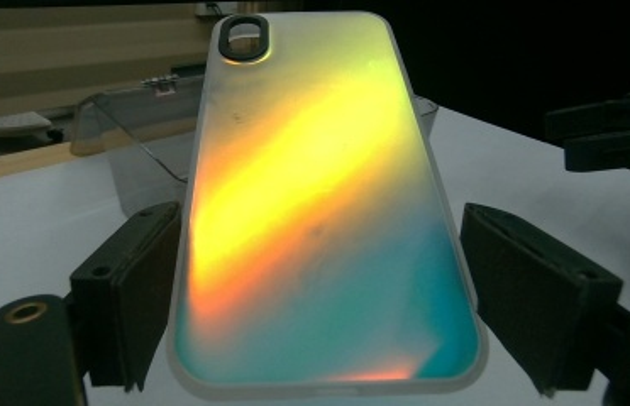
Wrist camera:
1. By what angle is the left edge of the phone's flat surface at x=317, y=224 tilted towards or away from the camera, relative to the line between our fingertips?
0°
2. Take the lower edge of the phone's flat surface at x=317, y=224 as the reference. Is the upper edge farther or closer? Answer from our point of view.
farther
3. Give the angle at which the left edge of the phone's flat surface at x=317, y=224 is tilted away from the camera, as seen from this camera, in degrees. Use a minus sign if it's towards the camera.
-5
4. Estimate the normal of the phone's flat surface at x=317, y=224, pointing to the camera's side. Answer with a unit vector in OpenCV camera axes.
x=0.07, y=-0.53, z=-0.85
